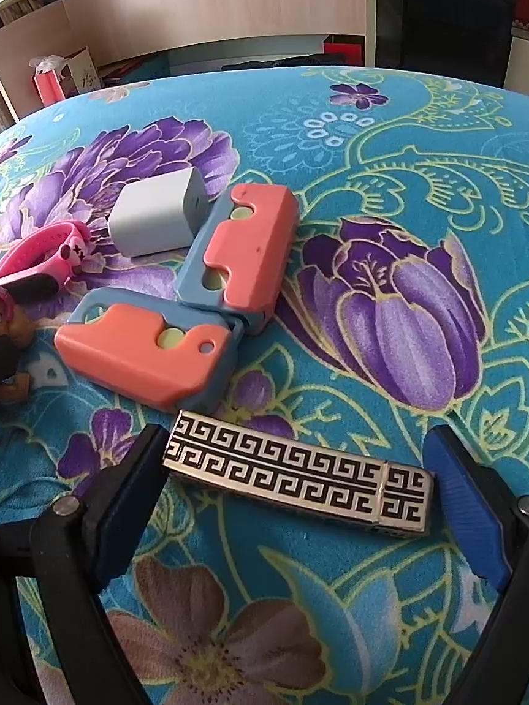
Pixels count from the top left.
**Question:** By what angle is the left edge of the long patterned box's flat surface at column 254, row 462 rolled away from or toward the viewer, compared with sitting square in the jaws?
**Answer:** Toward by 2 degrees.

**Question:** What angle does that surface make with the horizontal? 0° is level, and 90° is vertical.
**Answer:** 7 degrees.

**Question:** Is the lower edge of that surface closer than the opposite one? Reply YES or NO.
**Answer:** YES

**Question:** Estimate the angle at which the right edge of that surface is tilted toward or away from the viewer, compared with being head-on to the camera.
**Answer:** Toward by 3 degrees.

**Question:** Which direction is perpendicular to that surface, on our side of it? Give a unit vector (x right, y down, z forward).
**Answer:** (-0.03, -0.49, -0.87)

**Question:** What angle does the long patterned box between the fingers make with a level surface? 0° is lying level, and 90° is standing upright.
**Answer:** 4 degrees.

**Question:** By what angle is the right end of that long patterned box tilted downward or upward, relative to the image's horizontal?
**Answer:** Down by 15 degrees.

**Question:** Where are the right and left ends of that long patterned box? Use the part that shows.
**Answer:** column 433, row 506 and column 169, row 434

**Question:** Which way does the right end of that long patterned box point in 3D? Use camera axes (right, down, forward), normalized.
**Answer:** (0.95, 0.25, -0.20)

